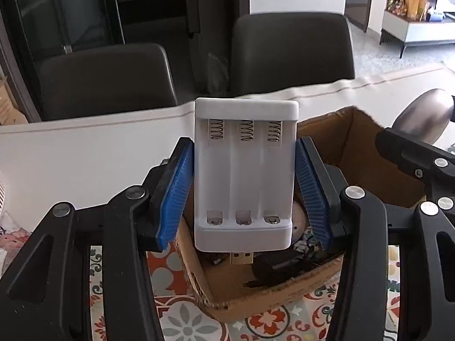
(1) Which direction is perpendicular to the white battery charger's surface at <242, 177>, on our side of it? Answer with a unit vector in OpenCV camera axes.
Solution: x=-0.01, y=0.01, z=-1.00
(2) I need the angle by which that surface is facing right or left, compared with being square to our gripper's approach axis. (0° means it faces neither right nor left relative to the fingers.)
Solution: 3° right
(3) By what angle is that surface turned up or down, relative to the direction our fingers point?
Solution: 35° up
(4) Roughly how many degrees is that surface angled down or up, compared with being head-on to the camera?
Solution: 2° down
